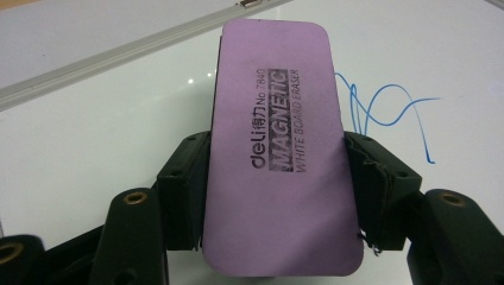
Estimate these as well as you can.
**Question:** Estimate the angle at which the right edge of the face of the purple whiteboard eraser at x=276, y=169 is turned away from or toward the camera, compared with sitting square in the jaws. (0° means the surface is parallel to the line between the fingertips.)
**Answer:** 3° away from the camera

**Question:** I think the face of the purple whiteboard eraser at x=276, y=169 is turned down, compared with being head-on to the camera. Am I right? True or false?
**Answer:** false

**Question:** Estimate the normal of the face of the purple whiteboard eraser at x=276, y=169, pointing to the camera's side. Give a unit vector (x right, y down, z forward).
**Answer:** (0.05, -0.42, -0.91)

